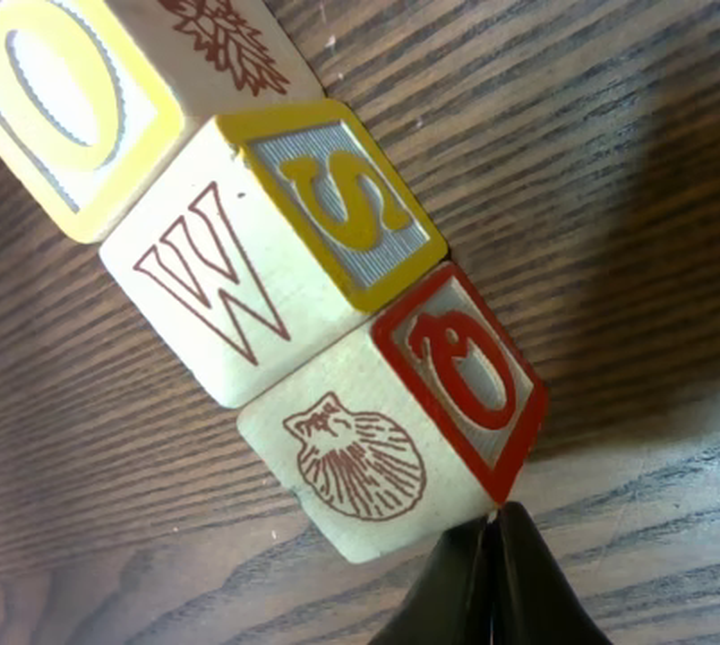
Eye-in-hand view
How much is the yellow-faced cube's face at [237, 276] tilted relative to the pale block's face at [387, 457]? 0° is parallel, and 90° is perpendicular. 3°
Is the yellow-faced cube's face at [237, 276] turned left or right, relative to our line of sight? left
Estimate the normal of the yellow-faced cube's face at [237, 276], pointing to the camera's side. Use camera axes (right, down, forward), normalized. [-0.44, 0.39, -0.81]
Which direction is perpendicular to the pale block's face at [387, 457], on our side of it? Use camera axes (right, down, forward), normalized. [-0.47, 0.36, -0.80]
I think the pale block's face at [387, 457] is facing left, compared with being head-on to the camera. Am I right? yes
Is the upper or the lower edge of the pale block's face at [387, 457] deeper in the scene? lower
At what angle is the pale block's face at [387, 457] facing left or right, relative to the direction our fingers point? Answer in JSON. {"direction": "left", "degrees": 16}
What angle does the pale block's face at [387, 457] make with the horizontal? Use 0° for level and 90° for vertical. 2°
